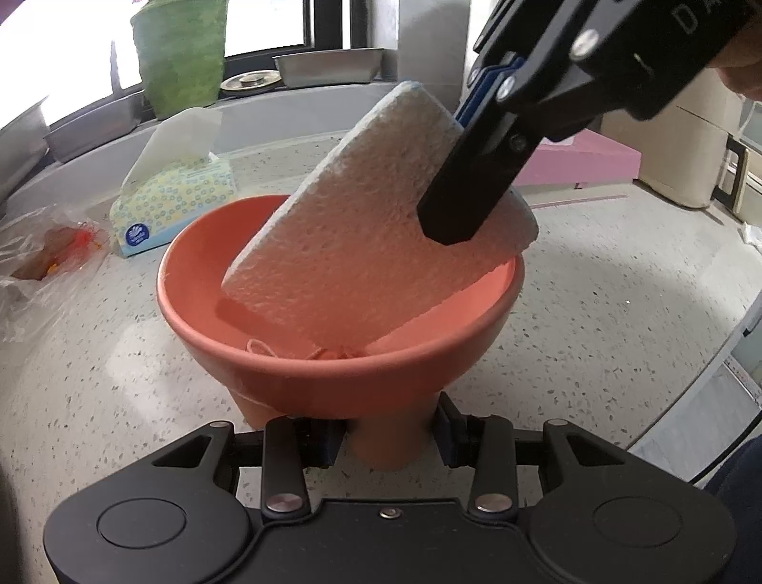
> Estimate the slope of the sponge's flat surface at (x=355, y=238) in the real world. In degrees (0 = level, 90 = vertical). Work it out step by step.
Normal (right, down, forward): [0.01, 0.57, -0.82]
Up: [-0.01, -0.77, -0.64]
Result: 85 degrees
